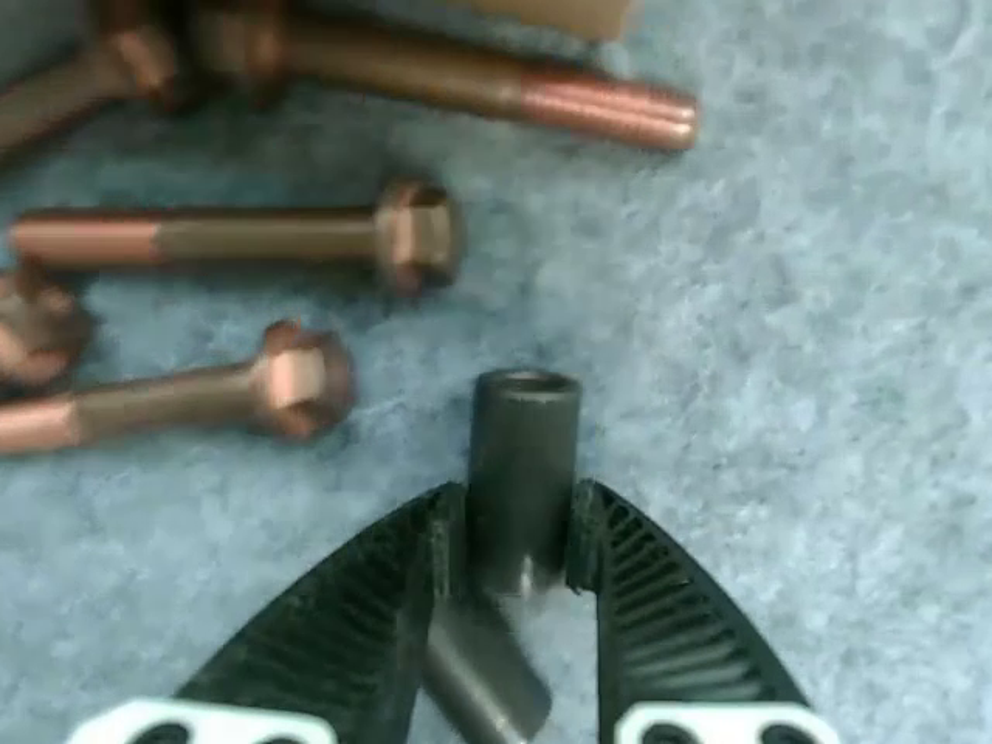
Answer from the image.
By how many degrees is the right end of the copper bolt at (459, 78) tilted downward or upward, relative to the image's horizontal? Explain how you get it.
Ends: right (699, 124); left (196, 27)
Result: downward by 11 deg

